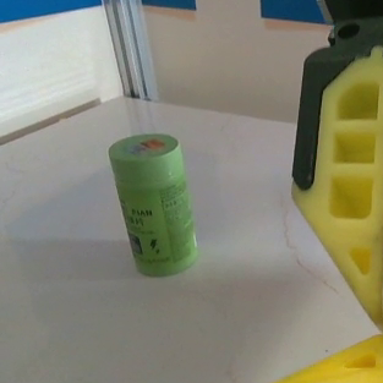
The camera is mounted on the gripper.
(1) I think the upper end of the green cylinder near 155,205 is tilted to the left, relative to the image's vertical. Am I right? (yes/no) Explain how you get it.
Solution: Ends: upper 144,134; lower 166,275
Result: yes
